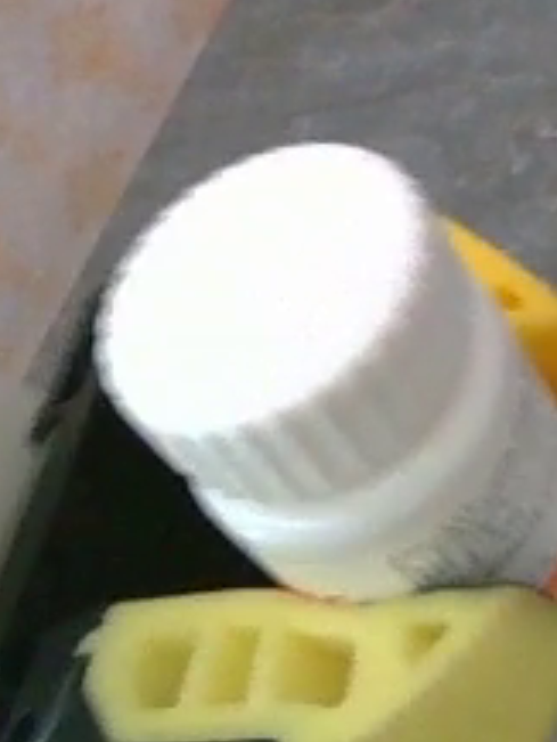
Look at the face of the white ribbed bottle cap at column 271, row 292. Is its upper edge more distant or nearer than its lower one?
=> More distant
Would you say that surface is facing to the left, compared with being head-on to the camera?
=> Yep
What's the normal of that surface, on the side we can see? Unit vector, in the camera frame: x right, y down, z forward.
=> [-0.42, -0.49, -0.76]
